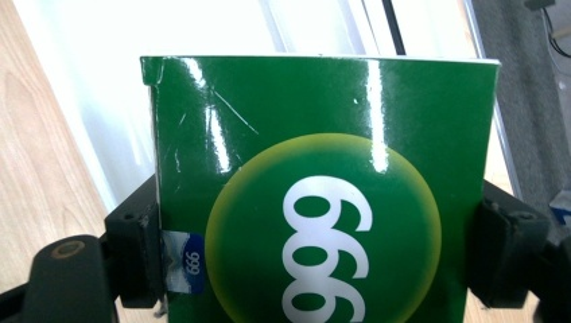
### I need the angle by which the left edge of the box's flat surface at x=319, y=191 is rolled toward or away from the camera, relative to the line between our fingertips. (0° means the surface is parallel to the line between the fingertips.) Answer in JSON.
{"direction": "none", "degrees": 0}

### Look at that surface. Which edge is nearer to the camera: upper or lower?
upper

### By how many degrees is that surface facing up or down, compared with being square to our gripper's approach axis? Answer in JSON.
{"direction": "up", "degrees": 7}

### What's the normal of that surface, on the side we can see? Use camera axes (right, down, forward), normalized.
(0.00, 0.19, -0.98)

